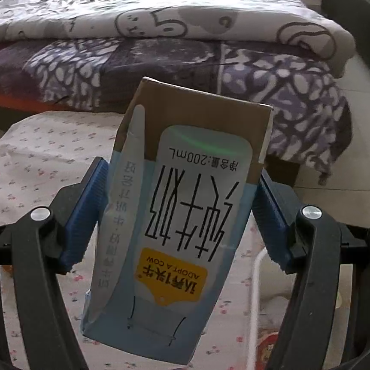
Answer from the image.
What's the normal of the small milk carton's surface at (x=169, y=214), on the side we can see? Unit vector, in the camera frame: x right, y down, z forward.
(-0.10, 0.04, -0.99)
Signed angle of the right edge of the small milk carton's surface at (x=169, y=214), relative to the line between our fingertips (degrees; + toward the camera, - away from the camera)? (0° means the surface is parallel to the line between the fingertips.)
8
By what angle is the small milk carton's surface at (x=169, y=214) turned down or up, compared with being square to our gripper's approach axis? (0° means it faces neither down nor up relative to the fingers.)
up by 32°
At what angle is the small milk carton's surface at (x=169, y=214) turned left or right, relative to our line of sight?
left by 9°
